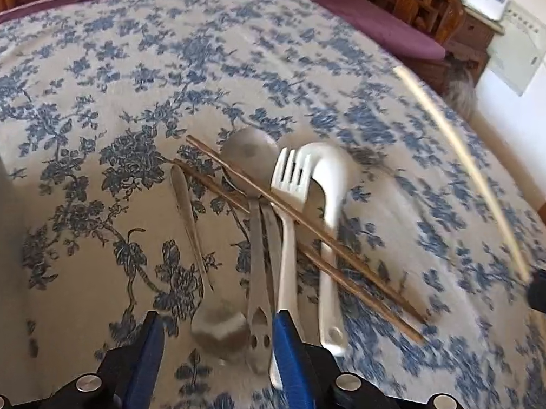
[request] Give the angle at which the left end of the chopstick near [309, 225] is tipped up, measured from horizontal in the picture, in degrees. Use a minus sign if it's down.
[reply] 38
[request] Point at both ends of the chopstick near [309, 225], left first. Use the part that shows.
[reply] [186, 136] and [425, 322]
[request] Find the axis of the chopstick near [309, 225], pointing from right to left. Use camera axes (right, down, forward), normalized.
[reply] (-0.79, -0.59, 0.18)
